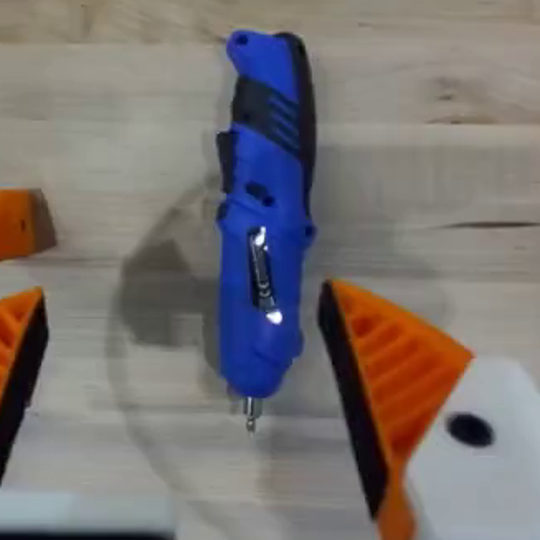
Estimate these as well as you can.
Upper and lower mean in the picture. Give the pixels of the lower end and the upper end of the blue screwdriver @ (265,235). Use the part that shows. (249,431) and (282,30)
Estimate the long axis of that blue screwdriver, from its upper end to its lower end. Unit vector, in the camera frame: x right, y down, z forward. [-0.08, 1.00, 0.02]
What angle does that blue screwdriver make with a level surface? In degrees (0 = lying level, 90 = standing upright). 3°.
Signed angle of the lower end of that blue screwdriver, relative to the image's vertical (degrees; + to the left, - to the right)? 5
